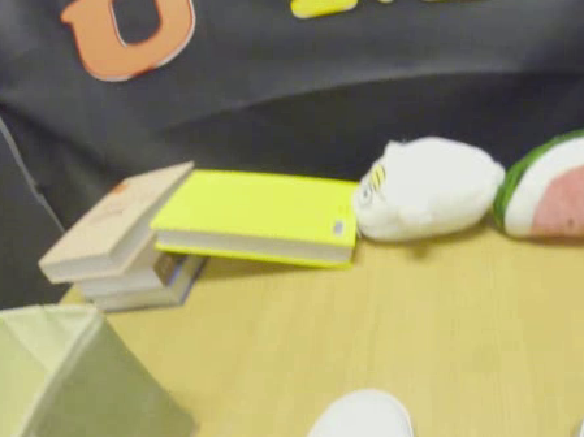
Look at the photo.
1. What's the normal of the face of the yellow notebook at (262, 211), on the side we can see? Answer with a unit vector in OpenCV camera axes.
(0.05, -0.80, -0.60)
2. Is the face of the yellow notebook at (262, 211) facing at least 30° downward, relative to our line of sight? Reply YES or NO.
NO
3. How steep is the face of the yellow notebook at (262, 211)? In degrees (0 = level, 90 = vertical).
21°
